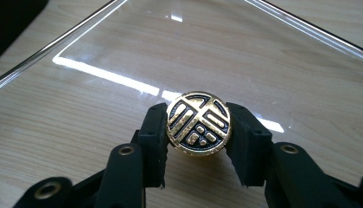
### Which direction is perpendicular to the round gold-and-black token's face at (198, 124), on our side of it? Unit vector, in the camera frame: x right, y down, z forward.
x=-0.09, y=-0.37, z=-0.92

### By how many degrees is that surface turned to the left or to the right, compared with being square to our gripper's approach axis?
to the left by 8°

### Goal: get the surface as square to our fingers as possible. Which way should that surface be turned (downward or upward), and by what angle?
turn it downward by 39°

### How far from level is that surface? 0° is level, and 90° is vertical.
5°

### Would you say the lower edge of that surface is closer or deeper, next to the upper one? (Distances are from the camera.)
closer

